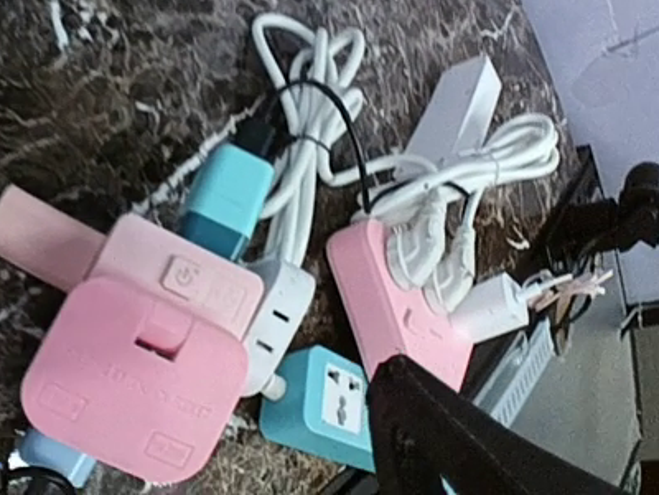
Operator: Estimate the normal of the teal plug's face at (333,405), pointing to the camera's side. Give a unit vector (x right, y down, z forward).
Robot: [0.77, -0.34, -0.54]
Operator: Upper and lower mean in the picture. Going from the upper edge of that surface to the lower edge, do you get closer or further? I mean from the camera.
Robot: Closer
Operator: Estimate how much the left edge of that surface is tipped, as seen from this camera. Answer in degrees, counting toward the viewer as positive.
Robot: 53
